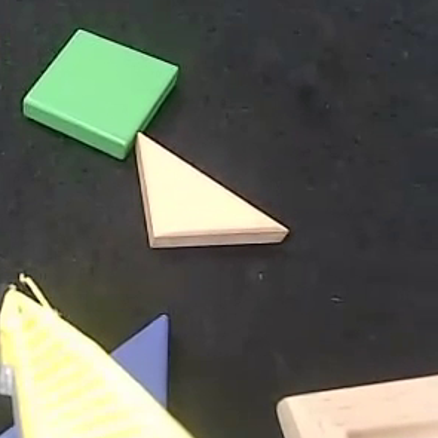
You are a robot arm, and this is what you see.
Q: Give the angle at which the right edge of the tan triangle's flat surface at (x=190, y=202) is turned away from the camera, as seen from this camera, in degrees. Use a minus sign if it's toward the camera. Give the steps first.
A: Normal (right, down, forward): x=0.23, y=-0.46, z=-0.86
Result: 13
